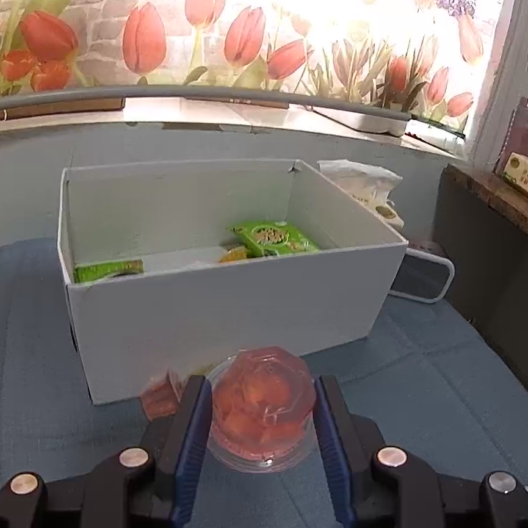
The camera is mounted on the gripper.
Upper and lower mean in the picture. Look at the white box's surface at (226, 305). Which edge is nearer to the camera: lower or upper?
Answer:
upper
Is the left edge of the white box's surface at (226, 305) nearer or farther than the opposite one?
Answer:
nearer
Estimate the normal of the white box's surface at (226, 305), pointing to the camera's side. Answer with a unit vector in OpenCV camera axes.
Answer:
[0.45, 0.55, -0.70]
